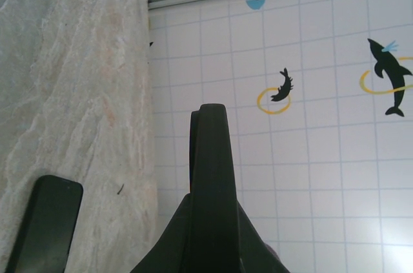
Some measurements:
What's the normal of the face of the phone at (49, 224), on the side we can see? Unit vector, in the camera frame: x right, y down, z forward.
[0.96, -0.02, -0.26]
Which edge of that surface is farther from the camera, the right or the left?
the right edge
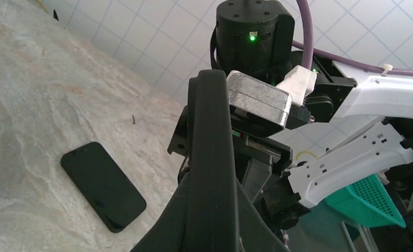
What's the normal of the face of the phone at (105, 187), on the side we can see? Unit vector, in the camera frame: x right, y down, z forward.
[0.58, -0.57, -0.58]
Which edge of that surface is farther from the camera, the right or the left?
the right edge
